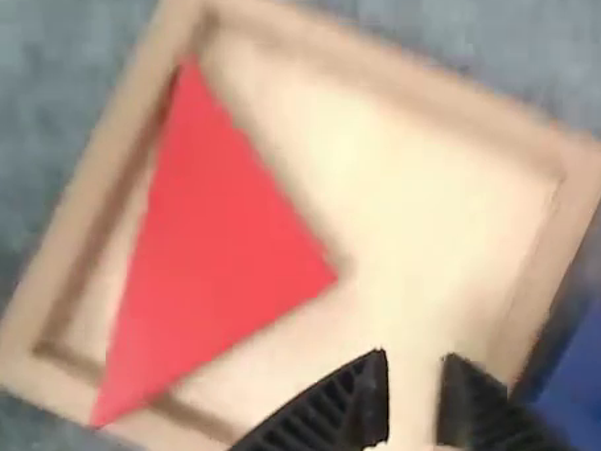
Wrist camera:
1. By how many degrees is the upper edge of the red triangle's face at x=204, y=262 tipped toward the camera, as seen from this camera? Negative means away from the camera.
-3
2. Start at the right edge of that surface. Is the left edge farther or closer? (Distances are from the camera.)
farther
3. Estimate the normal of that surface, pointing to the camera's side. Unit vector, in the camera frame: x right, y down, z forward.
[-0.22, -0.11, -0.97]
